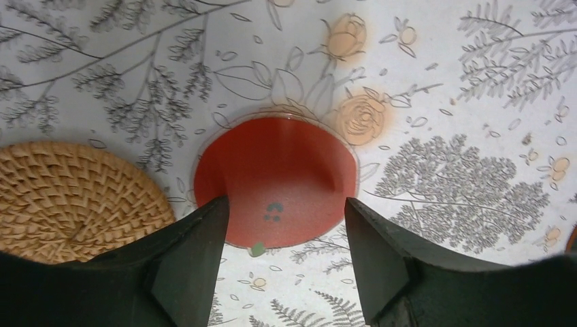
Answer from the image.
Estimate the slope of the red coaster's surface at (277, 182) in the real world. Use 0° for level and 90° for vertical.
1°.

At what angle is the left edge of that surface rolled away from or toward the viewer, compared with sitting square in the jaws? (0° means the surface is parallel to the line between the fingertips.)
10° toward the viewer.

